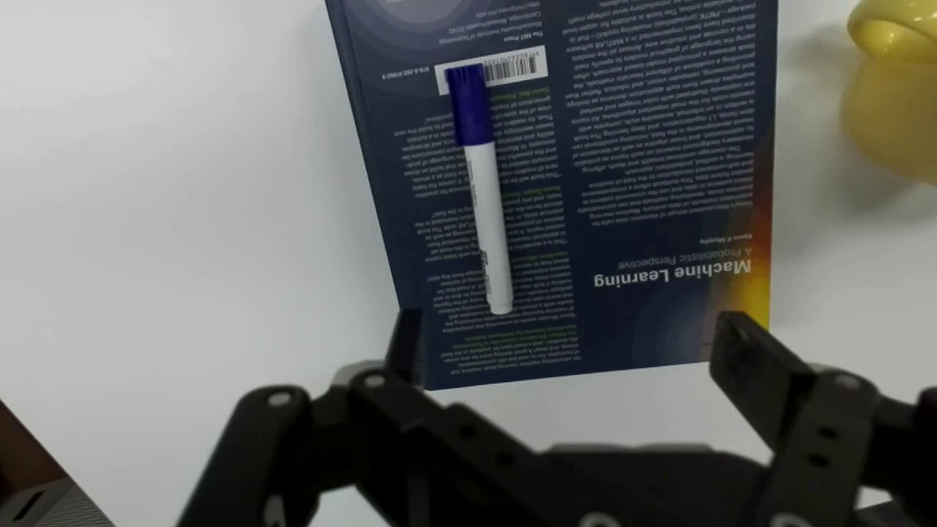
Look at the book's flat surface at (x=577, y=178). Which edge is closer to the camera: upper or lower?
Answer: upper
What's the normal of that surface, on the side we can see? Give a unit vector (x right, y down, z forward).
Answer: (-0.08, 0.36, -0.93)
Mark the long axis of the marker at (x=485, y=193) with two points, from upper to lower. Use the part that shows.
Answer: (x=464, y=66) and (x=505, y=314)
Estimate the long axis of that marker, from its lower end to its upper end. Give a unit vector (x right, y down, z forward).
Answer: (-0.17, -0.92, -0.35)
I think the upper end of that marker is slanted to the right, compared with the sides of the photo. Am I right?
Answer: no
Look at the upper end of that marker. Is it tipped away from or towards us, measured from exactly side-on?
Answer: towards
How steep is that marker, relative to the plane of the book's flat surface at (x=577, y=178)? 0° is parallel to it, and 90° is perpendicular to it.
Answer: 1 degree
